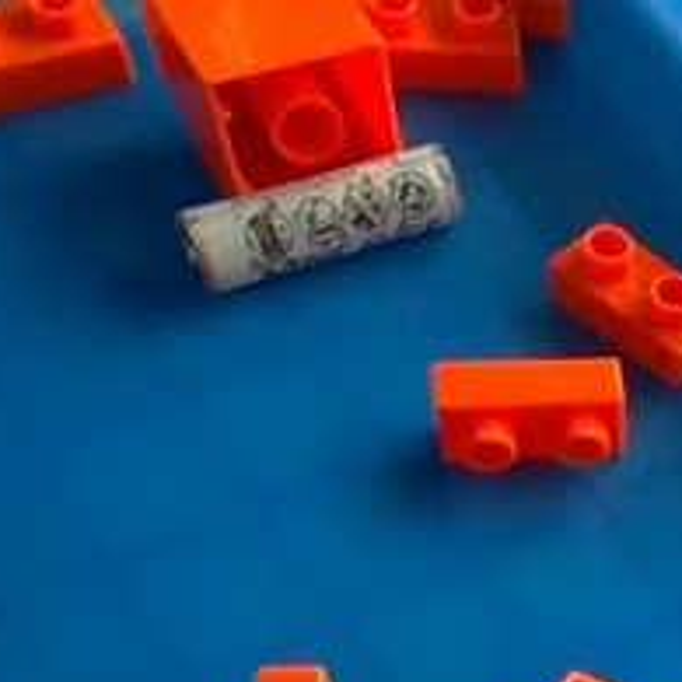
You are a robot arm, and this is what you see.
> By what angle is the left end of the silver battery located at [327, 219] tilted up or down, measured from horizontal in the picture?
17° down
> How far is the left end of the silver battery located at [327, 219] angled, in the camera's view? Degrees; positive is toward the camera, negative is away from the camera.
12
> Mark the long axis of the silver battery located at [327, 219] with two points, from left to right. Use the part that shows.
[194, 259] and [456, 181]
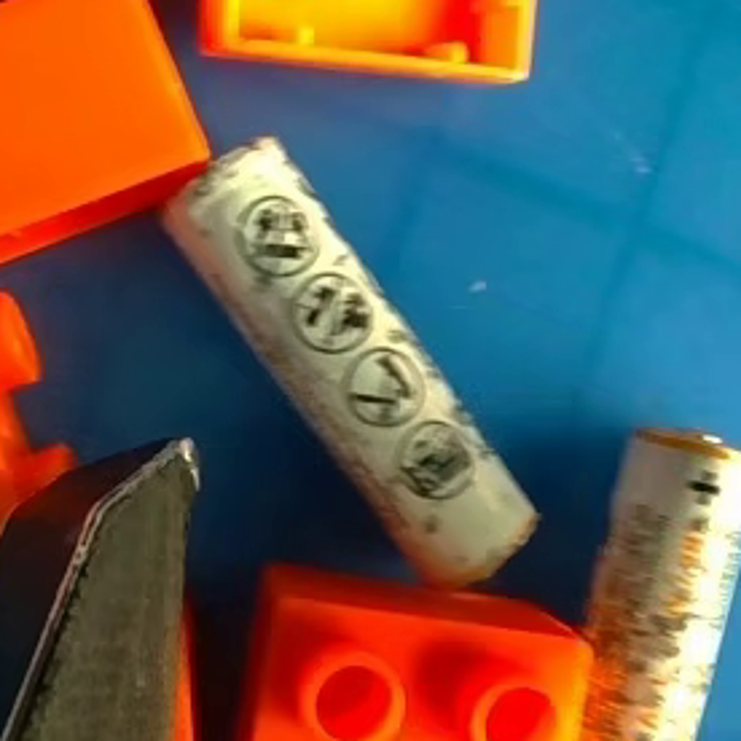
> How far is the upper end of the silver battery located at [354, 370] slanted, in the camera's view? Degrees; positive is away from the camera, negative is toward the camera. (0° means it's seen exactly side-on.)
-4
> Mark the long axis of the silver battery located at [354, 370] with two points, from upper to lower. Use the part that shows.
[206, 167] and [499, 567]
